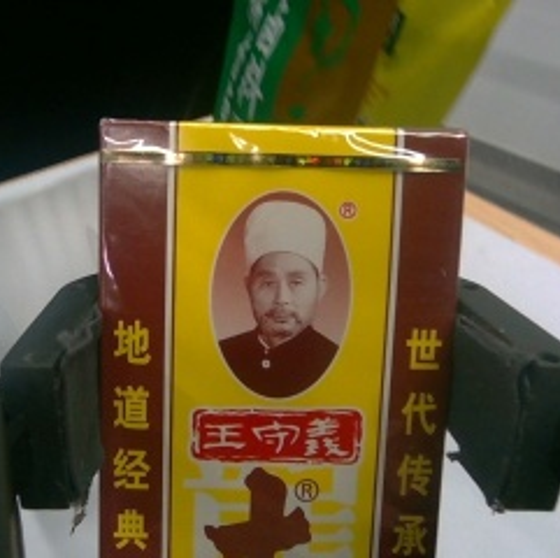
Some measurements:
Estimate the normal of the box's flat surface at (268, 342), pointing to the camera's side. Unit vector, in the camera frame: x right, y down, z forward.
[0.12, 0.11, -0.99]
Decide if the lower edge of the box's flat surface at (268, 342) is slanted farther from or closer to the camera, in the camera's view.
Farther.
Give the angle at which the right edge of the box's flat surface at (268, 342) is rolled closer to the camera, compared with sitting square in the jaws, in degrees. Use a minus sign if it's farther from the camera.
0
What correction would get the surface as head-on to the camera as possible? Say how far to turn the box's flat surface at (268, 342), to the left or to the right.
Turn it left by 6°.
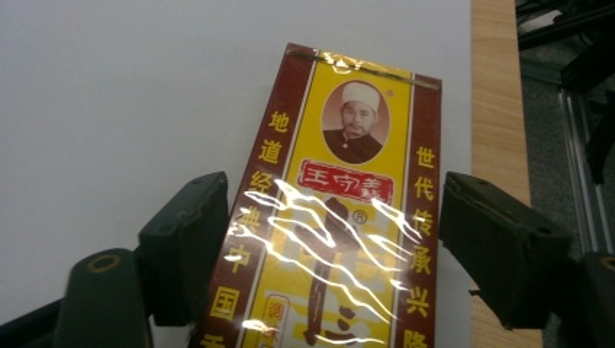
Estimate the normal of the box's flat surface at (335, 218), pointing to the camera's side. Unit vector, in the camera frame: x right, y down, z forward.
[0.11, -0.40, -0.91]
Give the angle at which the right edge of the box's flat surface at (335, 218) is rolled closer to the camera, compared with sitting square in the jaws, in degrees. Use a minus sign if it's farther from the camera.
-6
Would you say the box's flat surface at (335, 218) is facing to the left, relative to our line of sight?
No.
